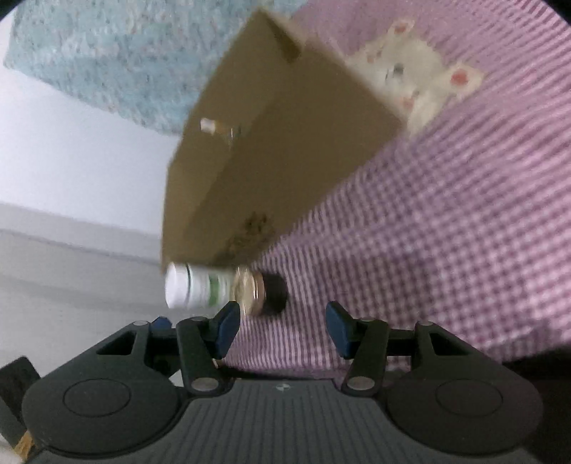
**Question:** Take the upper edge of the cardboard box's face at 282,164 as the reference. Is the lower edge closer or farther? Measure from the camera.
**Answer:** farther

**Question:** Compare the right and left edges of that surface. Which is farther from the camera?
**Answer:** right

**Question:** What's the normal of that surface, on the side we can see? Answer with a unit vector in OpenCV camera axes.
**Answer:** x=0.20, y=0.83, z=-0.52

